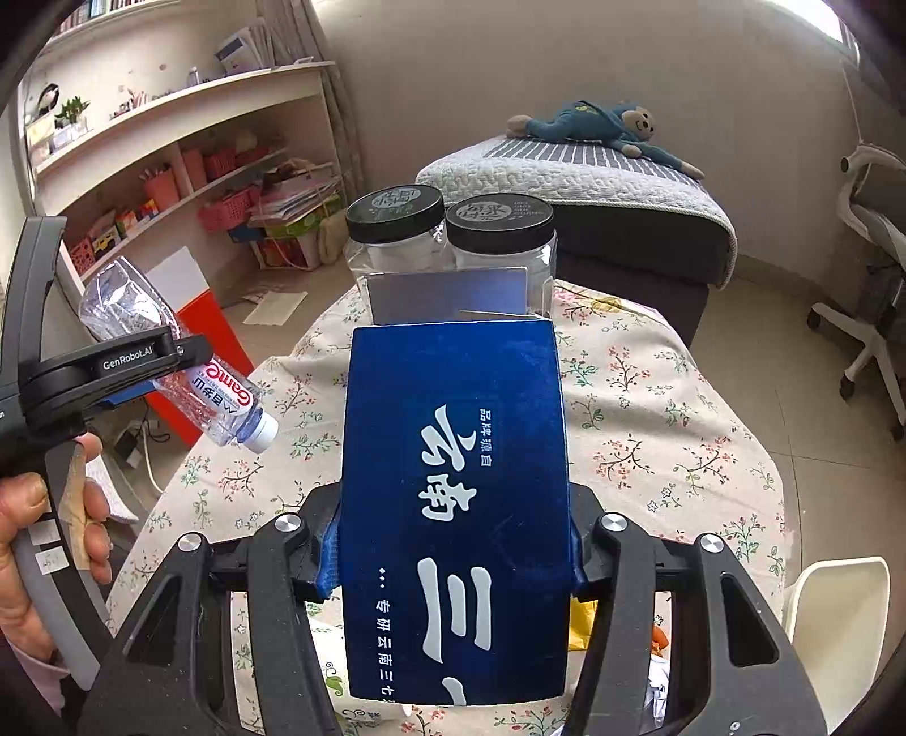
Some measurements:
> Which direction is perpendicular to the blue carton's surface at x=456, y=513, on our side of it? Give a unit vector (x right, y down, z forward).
[-0.06, -0.40, -0.92]
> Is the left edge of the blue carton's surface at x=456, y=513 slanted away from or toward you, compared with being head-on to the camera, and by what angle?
Away by 3°.
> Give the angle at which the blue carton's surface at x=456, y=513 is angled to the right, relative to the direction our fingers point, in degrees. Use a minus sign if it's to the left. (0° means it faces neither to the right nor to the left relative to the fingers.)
-4
